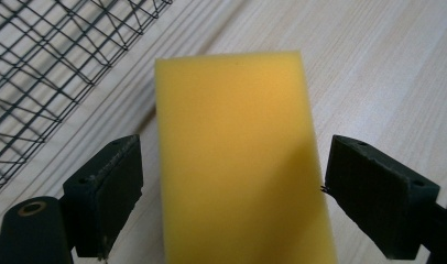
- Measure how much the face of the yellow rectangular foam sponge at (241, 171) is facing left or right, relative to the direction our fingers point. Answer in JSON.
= {"direction": "right", "degrees": 4}
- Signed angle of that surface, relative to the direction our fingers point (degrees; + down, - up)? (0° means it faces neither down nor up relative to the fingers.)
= -28
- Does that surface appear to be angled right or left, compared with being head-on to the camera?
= right
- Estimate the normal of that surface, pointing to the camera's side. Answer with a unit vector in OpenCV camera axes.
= (0.10, -0.17, -0.98)
